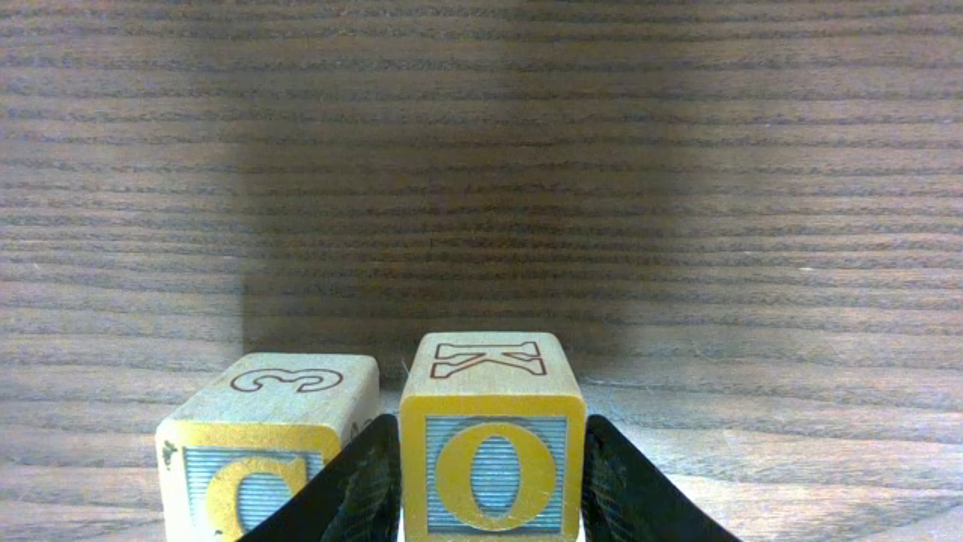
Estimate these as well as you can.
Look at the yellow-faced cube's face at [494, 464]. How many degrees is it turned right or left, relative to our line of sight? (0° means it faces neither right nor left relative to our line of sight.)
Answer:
Right by 2°
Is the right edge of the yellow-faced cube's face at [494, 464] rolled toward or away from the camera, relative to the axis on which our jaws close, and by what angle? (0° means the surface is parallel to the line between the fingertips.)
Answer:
Away by 1°
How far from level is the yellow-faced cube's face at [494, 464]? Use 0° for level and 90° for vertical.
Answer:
3°
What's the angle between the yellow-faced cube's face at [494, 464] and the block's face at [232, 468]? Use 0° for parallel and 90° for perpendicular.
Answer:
1°
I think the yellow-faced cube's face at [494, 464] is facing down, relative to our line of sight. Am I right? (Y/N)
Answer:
Y
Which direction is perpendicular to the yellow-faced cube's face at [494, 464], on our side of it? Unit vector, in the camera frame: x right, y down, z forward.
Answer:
[0.01, 0.15, -0.99]
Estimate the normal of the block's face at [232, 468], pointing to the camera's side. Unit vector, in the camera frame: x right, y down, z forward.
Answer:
[0.00, 0.13, -0.99]
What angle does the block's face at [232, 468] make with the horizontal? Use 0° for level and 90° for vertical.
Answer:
4°
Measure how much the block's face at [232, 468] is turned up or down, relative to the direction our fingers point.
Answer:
Up by 18°
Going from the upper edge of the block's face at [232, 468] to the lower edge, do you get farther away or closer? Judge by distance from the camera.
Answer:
Farther away
